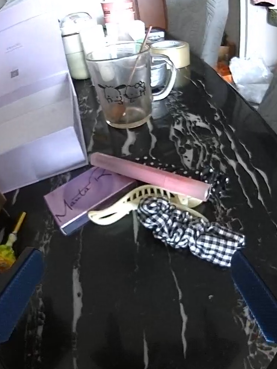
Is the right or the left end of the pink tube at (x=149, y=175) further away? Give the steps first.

Ends: right (x=208, y=194); left (x=90, y=156)
Axis, left to right (right, down, forward): (0.82, 0.30, -0.49)
Result: Left.

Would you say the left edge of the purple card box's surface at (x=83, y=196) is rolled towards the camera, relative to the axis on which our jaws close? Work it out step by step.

Normal (right, down, forward): (-0.14, -0.65, -0.74)
Line between the fingertips: (1.00, 0.00, 0.01)
Result: No.

